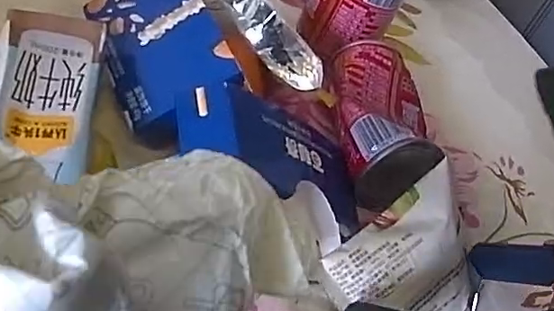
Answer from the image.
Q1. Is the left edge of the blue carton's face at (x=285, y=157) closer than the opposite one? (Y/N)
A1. Y

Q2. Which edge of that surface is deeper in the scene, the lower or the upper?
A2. The upper edge.

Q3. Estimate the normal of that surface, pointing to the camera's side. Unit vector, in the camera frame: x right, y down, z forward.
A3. [0.75, -0.44, -0.50]

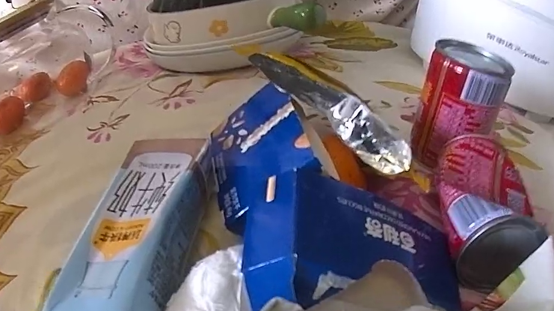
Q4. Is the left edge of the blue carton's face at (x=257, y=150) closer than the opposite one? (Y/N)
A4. N

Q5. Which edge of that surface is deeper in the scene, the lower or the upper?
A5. The upper edge.

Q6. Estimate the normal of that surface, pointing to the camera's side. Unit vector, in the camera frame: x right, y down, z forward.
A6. [-0.63, -0.54, -0.55]

